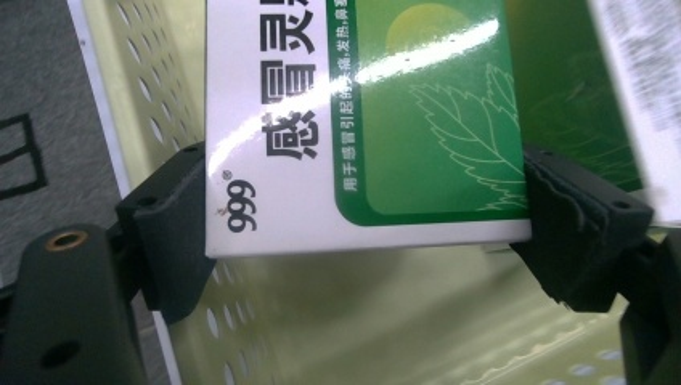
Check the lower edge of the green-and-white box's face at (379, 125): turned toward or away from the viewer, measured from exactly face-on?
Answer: Toward
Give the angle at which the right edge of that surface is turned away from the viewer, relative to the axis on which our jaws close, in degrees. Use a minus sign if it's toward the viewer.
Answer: 3
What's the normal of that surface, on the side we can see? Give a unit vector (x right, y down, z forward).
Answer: x=0.06, y=-0.17, z=-0.98
